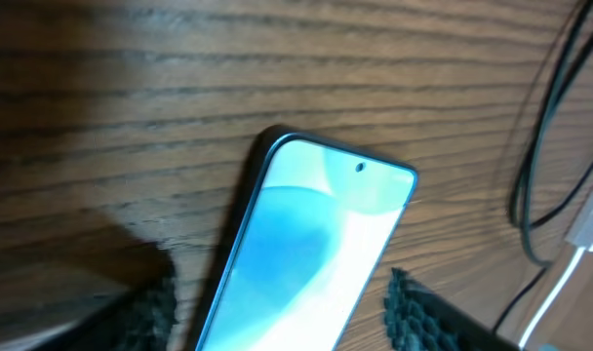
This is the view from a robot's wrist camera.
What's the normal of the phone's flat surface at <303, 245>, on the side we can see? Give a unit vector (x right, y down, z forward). (0.51, 0.38, -0.77)
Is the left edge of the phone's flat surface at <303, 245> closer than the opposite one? yes
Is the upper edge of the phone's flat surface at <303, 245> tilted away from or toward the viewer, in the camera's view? toward the viewer
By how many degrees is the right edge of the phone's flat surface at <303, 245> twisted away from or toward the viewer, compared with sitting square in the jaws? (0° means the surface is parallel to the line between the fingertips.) 29° away from the viewer
